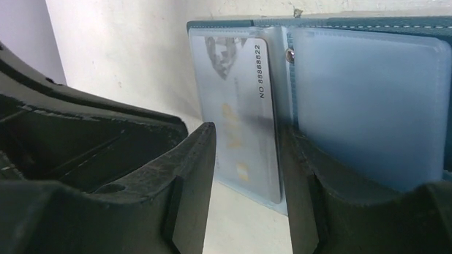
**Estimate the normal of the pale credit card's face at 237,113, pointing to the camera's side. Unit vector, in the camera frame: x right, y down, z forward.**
(-0.77, 0.35, -0.54)

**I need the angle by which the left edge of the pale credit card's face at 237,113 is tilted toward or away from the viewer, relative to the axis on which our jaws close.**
Away by 46 deg

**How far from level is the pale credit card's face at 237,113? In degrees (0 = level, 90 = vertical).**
2 deg

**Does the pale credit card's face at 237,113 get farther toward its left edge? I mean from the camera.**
Yep

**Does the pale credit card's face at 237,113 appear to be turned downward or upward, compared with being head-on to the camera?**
Down

